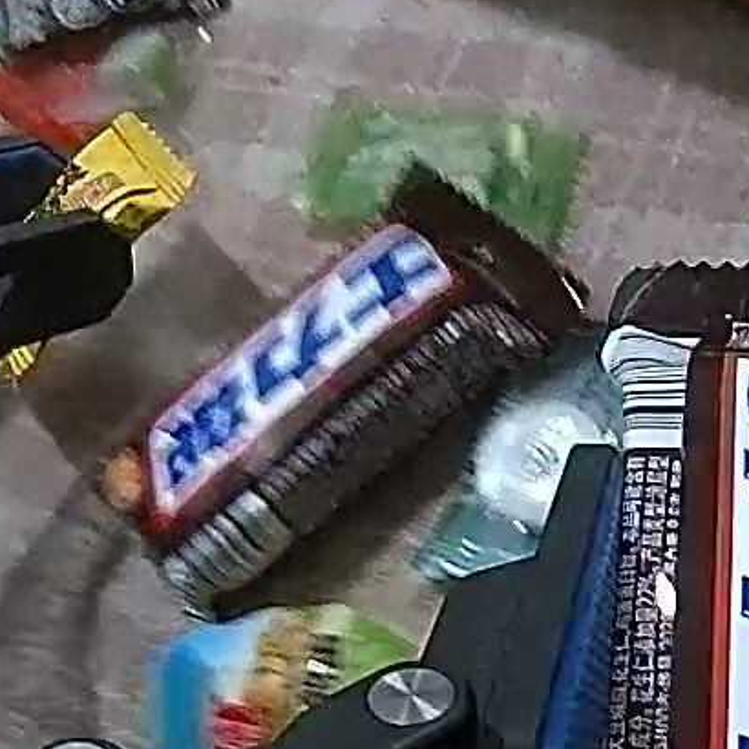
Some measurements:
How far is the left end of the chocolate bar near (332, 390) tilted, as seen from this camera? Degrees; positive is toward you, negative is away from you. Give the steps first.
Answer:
Ends: left (144, 557); right (526, 224)
Axis, right to left (right, down, forward): (-0.75, 0.65, -0.10)
Result: 4
